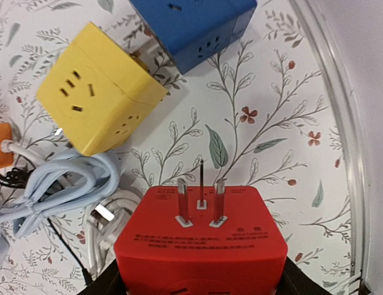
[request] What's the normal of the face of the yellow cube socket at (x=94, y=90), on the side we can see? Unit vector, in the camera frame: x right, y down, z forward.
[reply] (-0.05, 0.12, -0.99)
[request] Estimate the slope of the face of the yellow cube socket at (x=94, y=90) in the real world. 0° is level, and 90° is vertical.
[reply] 1 degree.
